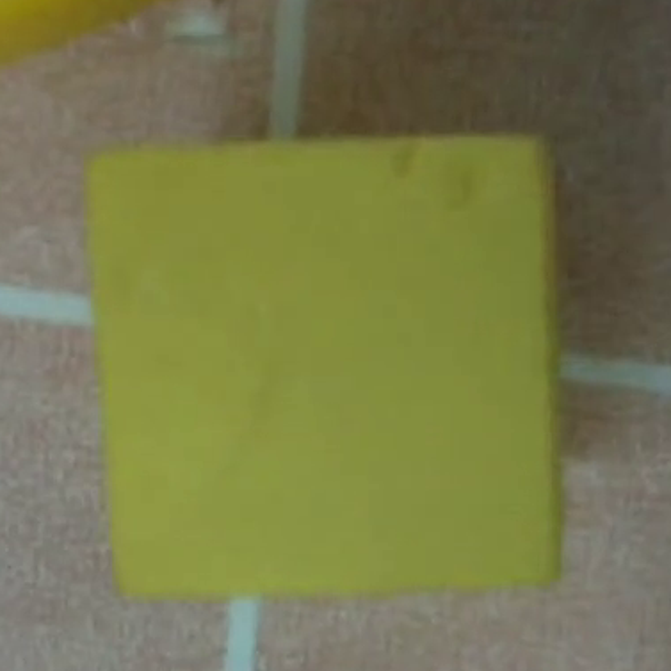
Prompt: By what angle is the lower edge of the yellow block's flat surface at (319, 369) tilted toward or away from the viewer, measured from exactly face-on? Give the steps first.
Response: Normal (right, down, forward): (-0.12, -0.03, -0.99)
Result: 0°

